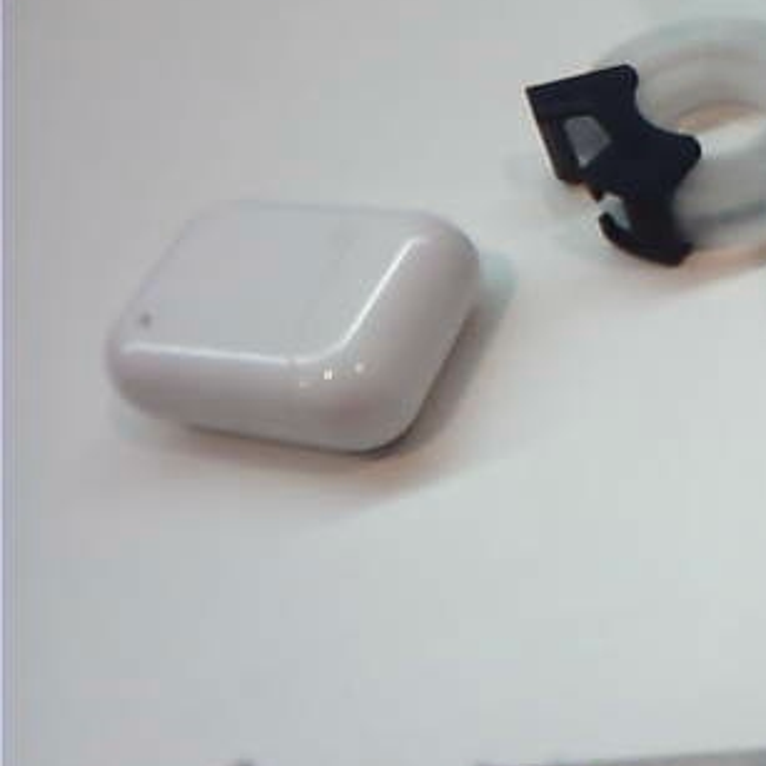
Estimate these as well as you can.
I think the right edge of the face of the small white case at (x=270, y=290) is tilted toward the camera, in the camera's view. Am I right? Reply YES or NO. YES
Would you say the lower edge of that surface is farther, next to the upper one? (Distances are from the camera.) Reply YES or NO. NO
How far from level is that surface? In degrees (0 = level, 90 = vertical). 2°
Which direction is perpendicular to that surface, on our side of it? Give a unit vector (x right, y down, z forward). [-0.41, -0.54, -0.74]
